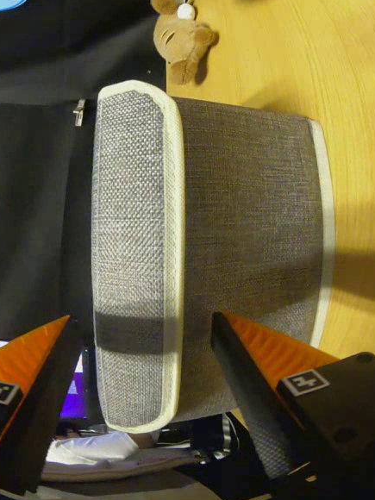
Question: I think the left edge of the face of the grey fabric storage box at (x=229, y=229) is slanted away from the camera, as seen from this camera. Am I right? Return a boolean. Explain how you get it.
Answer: Normal (right, down, forward): x=0.43, y=0.10, z=-0.90
Result: False

